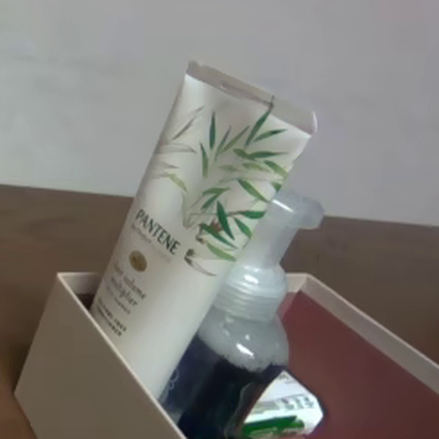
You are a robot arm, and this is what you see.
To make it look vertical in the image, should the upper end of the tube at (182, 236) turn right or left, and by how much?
turn it 25° left

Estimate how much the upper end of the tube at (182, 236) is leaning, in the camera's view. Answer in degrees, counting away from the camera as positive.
-22

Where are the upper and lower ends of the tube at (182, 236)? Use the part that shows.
(257, 78) and (115, 379)

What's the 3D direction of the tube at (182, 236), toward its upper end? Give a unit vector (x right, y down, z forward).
(0.38, -0.87, -0.30)

